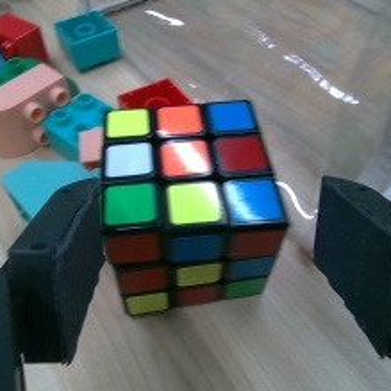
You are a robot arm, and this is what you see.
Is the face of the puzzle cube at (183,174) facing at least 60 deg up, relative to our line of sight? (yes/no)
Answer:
No.
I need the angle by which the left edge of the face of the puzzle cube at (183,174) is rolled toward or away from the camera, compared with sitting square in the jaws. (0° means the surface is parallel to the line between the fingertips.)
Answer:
1 deg away.
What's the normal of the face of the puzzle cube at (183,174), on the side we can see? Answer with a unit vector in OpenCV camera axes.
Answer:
x=0.02, y=-0.60, z=-0.80
